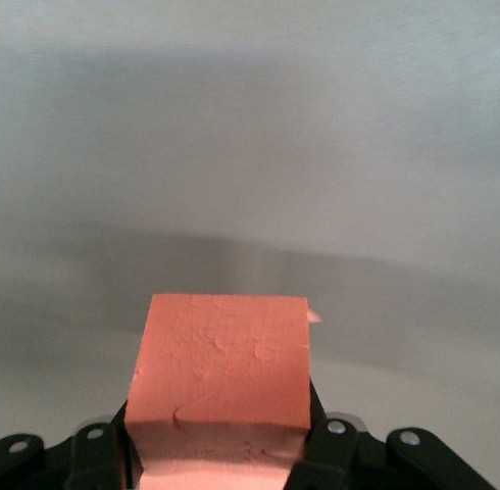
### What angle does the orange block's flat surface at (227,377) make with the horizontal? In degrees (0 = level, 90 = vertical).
77 degrees

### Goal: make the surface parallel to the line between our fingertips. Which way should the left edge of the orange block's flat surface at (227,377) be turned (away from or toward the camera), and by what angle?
turn it away from the camera by 2 degrees

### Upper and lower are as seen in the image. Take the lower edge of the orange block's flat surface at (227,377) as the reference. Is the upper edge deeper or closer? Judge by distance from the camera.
deeper

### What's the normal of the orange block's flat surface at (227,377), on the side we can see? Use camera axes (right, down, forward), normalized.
[0.03, -0.79, -0.61]

